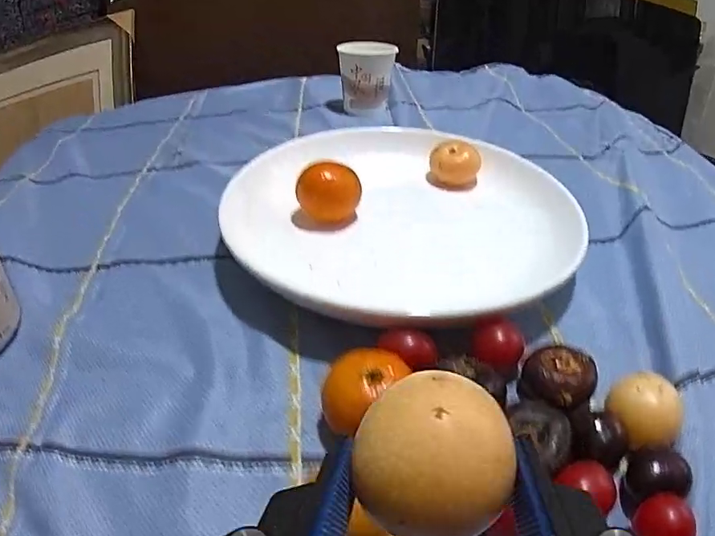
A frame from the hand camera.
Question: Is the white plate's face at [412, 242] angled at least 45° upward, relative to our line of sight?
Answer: Yes.

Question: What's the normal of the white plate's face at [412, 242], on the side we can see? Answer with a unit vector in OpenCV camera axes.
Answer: [0.02, -0.80, -0.59]

